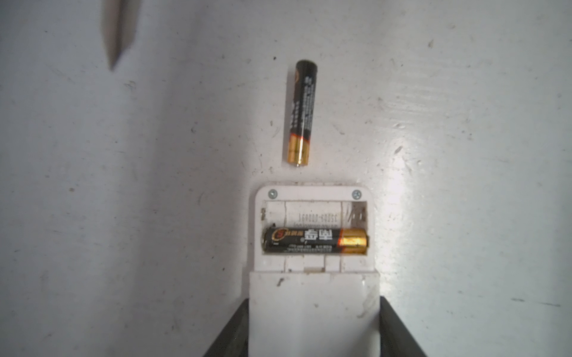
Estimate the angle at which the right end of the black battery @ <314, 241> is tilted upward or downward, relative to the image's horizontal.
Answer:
Down by 1°
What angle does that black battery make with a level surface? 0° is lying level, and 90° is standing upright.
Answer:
2°
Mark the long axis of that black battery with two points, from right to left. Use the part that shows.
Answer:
<368, 242> and <262, 240>
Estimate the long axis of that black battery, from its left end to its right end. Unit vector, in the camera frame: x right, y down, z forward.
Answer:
(0.99, 0.00, -0.15)
